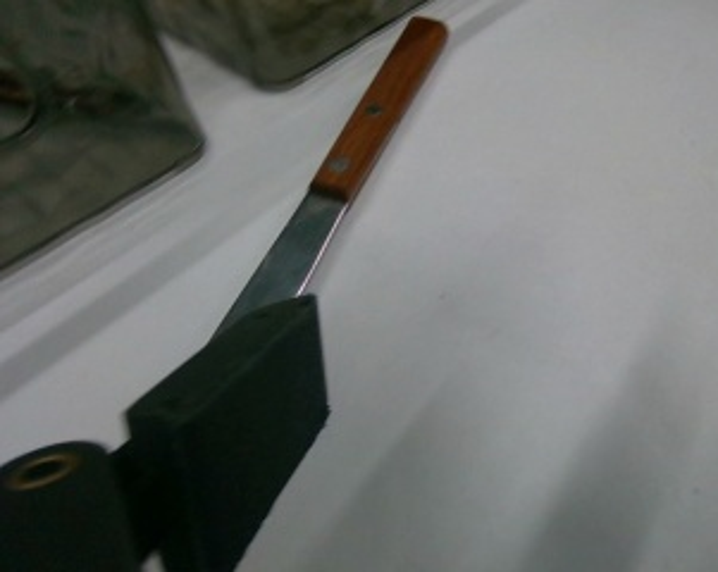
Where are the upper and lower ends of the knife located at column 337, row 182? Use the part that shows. column 437, row 20 and column 238, row 345
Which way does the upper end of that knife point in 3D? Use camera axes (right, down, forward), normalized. [0.41, -0.83, 0.39]
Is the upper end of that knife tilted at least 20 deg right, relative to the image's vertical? yes
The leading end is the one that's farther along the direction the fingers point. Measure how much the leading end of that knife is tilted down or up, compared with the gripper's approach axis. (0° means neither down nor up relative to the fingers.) up by 42 deg
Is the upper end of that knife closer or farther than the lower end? farther
